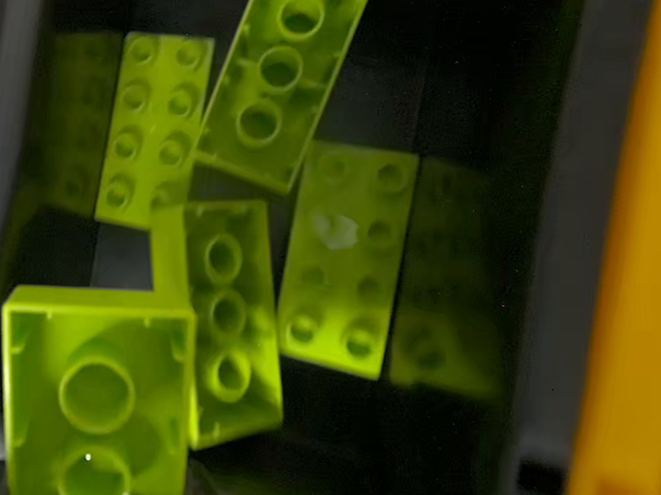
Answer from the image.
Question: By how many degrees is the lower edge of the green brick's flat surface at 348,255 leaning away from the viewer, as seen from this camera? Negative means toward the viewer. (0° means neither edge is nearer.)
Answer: 2

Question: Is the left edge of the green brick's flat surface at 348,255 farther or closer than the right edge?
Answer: closer

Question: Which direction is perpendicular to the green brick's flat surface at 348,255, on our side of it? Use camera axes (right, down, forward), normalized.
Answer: (0.16, 0.03, -0.99)

